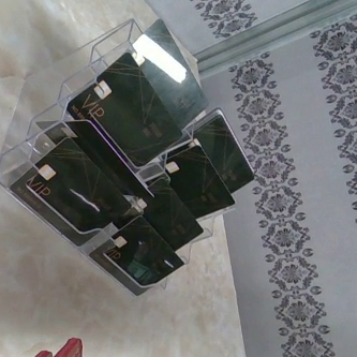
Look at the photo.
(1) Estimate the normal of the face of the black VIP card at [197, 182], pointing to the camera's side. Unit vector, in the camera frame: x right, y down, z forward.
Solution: x=0.20, y=0.65, z=-0.73
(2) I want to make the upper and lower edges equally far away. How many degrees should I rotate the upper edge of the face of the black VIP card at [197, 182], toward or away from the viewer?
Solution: turn it away from the viewer by 43°
